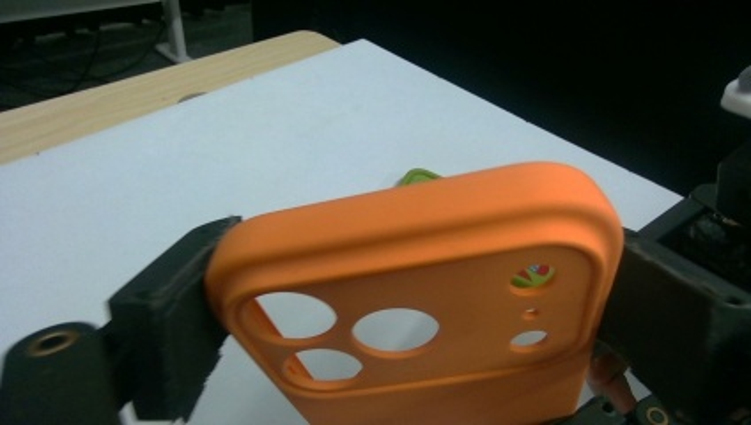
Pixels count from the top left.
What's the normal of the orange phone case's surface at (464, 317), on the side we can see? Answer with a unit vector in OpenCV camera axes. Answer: x=0.02, y=0.63, z=-0.78
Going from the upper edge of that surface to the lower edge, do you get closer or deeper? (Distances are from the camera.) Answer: deeper
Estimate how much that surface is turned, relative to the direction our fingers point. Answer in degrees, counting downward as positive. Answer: 21
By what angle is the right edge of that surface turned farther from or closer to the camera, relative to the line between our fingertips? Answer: 1 degree farther
